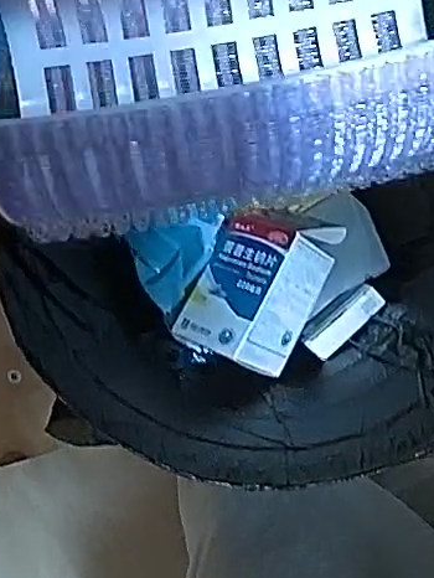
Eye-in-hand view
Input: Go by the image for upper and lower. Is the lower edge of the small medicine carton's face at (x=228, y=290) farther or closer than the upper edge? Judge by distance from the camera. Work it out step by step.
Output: Normal (right, down, forward): x=-0.53, y=-0.33, z=-0.78
Result: Closer
